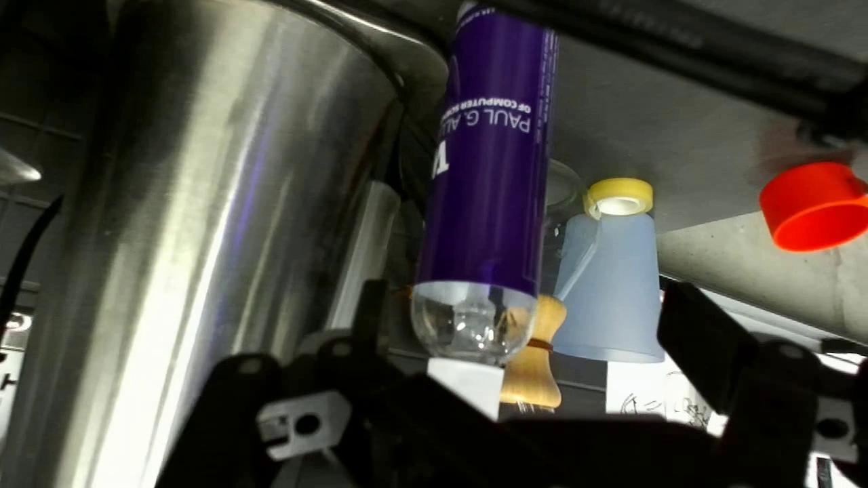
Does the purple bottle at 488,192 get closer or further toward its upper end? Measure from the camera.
further
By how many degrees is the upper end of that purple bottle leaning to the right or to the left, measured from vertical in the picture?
to the right by 8 degrees
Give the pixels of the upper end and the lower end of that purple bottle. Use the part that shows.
513,6 and 466,362
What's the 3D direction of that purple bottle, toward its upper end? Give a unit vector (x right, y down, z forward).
x=0.15, y=-0.95, z=0.26
